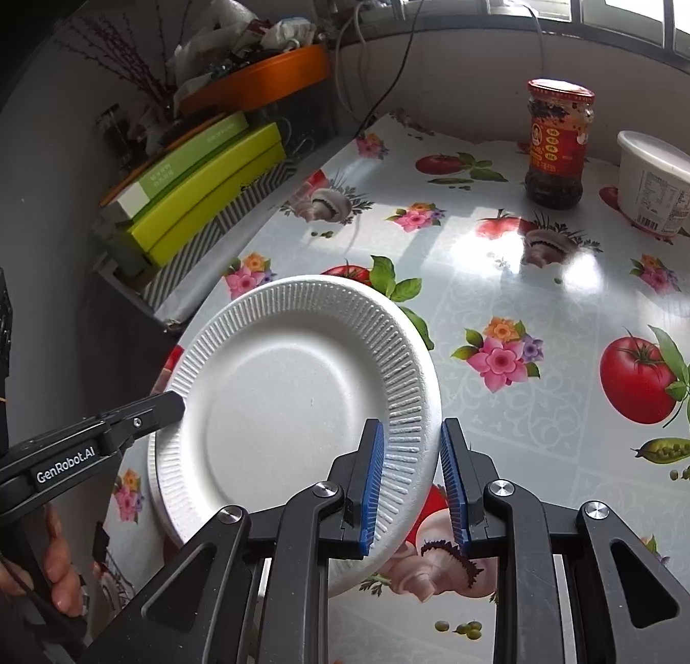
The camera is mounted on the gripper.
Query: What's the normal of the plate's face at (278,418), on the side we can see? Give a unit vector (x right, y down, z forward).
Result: [-0.35, -0.53, -0.77]
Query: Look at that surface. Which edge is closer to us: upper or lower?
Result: Lower
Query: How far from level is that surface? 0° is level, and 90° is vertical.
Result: 4 deg
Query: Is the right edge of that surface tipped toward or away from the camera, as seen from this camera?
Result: Toward
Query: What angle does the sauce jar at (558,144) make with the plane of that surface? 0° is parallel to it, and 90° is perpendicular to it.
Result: 86 deg
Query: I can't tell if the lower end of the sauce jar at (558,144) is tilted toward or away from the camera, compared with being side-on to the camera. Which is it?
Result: Away
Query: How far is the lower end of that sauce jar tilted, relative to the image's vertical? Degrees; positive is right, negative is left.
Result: -3
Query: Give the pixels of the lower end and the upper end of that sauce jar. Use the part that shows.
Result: (553,208) and (559,80)
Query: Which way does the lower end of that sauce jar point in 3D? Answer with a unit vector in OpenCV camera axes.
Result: [0.34, 0.59, 0.73]
